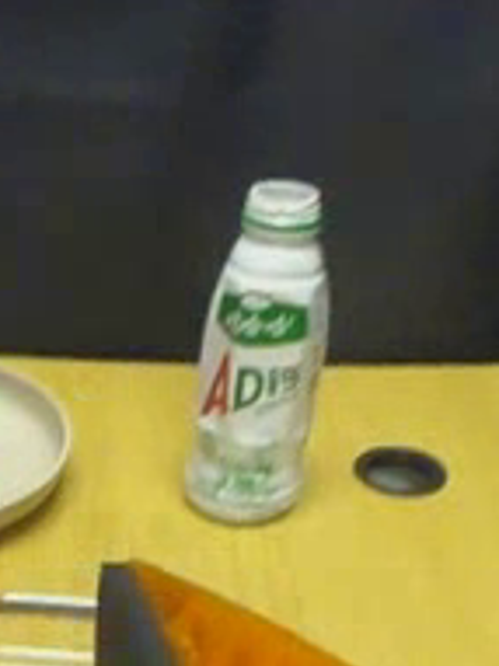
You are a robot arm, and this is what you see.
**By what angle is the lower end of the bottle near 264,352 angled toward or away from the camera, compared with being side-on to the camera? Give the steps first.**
Ends: lower 236,523; upper 284,180
Axis, upper to lower (right, down, forward): [-0.10, 0.95, 0.31]
Result: away from the camera by 20 deg

